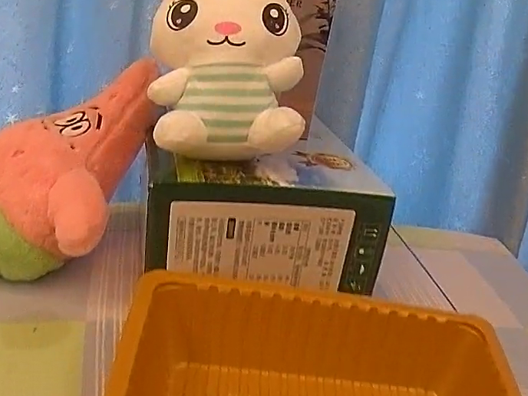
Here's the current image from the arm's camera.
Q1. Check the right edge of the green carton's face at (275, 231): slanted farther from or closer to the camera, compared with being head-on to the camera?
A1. farther

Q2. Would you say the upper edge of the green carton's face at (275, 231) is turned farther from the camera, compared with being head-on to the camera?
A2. no

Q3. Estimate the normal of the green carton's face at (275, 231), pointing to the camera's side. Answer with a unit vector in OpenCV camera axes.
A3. (0.19, 0.35, -0.92)

